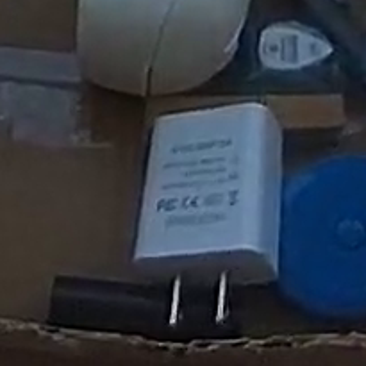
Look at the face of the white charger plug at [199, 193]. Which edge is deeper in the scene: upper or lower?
The upper edge.
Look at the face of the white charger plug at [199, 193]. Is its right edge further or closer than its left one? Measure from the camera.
Closer.
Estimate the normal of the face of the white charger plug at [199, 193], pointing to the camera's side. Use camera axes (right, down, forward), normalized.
x=-0.36, y=-0.47, z=-0.81
